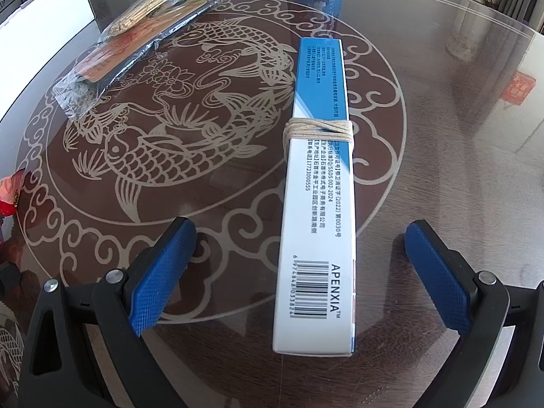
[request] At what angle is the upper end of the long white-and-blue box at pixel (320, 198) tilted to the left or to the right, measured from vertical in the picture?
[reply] 2 degrees to the right.
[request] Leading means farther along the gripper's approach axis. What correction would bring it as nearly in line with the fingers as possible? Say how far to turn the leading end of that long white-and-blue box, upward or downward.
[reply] Turn it 41 degrees downward.
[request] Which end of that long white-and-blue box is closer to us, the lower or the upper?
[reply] The lower end.
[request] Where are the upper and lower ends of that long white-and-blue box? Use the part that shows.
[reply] (321, 37) and (312, 356)
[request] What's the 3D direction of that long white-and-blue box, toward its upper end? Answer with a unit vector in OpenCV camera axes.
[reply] [0.11, -0.92, 0.37]
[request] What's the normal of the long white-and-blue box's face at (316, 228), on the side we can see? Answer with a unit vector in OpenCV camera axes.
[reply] [-0.09, -0.38, -0.92]
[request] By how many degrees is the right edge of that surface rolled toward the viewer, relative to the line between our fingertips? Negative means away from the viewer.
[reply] 0
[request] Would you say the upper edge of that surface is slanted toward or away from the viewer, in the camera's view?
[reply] Away from the viewer.
